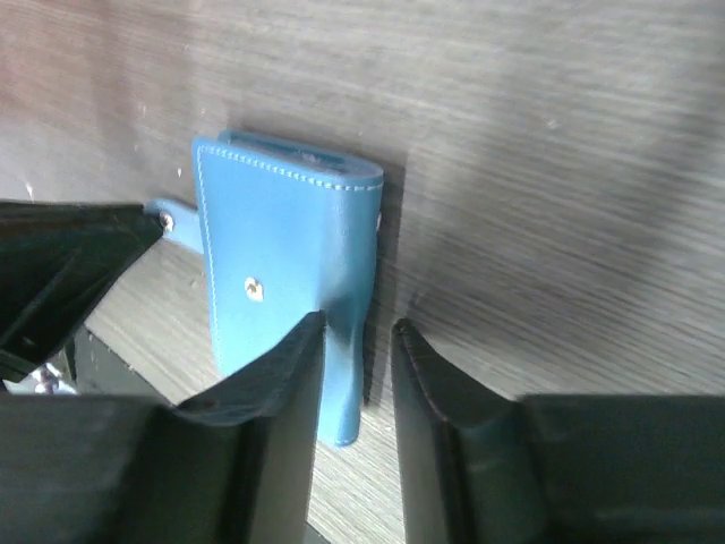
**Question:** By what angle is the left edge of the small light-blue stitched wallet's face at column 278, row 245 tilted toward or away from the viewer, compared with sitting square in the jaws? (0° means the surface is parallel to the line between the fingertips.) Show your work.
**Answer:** Normal (right, down, forward): (-0.57, 0.38, -0.73)
Line between the fingertips: (1.00, 0.01, 0.00)
Result: away from the viewer by 34°

